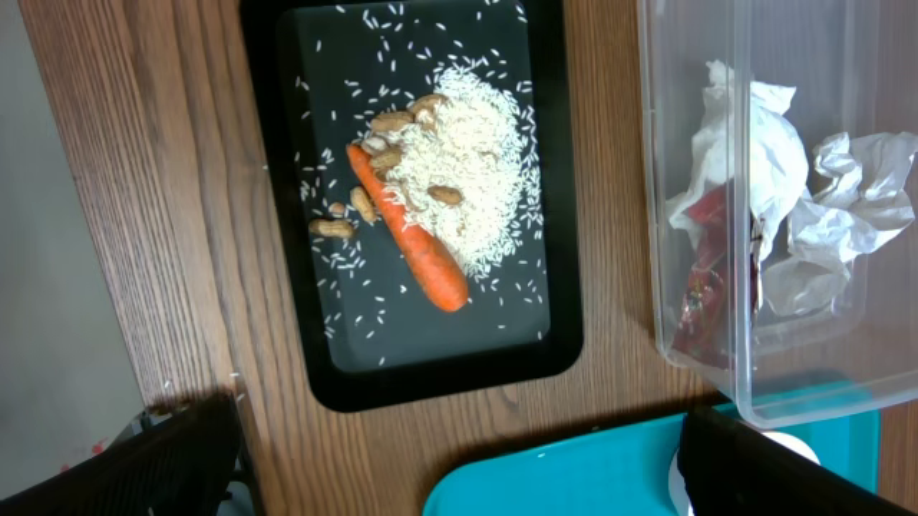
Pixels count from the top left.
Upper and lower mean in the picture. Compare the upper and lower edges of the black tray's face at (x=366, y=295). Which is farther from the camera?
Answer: Lower
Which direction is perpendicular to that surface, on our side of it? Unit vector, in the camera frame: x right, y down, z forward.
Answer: [0.16, 0.18, -0.97]
